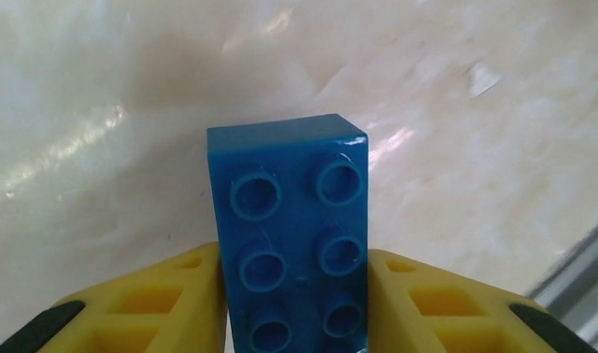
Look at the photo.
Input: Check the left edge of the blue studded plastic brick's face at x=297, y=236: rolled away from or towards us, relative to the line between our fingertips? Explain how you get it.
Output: Normal (right, down, forward): (0.19, 0.32, -0.93)
Line between the fingertips: (1.00, 0.01, 0.01)
Result: towards us
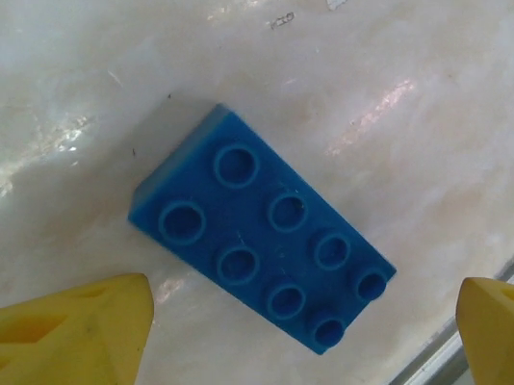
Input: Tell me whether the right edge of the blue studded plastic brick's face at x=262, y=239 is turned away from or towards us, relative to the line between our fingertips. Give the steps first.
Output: Normal (right, down, forward): (0.27, 0.31, -0.91)
Line between the fingertips: (0.99, 0.01, -0.12)
Result: away from us
